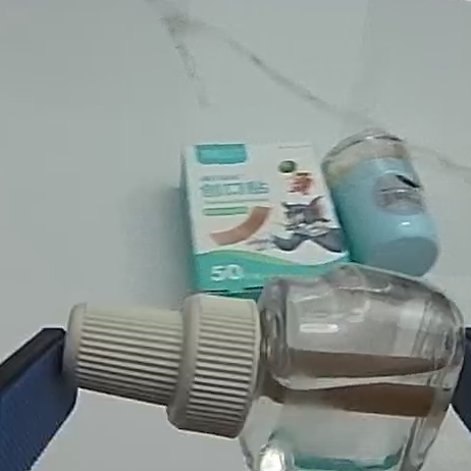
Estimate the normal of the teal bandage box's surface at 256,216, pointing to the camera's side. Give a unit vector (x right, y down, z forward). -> x=0.05, y=-0.69, z=-0.72
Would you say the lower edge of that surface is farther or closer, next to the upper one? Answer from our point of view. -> Closer
